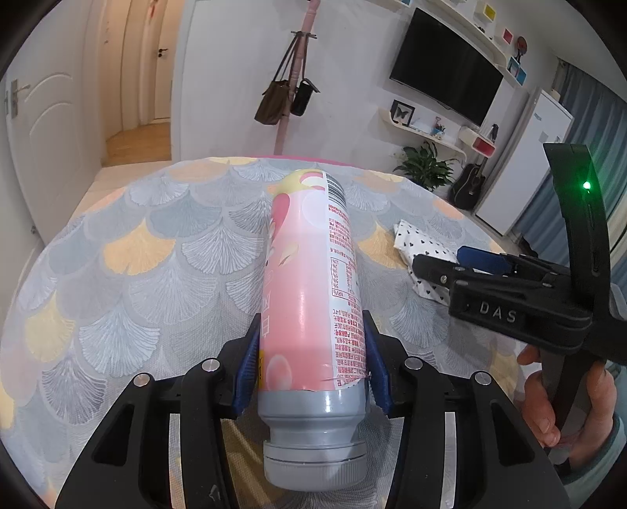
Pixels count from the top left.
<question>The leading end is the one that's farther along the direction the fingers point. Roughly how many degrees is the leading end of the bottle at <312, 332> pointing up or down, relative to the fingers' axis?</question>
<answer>up by 41°</answer>
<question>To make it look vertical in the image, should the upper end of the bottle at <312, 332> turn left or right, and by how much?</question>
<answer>turn it right by 3°</answer>
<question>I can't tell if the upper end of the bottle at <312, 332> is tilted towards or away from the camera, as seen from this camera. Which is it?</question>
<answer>away</answer>
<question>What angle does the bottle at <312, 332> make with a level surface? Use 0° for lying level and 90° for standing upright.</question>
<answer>6°</answer>
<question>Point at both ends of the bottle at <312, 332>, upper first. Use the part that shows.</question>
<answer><304, 169> and <321, 490></answer>
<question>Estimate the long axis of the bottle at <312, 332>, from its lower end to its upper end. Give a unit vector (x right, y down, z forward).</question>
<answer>(-0.05, -0.82, 0.57)</answer>
